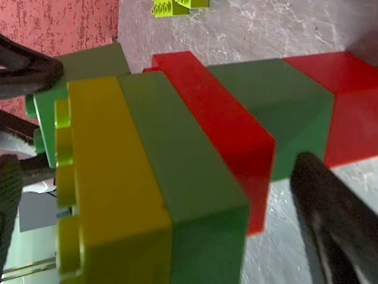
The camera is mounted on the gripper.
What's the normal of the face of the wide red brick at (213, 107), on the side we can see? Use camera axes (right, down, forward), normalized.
(0.10, -0.79, -0.60)

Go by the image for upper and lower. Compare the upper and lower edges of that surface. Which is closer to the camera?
lower

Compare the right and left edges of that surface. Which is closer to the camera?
left

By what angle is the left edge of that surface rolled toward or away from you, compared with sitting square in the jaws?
toward by 3 degrees

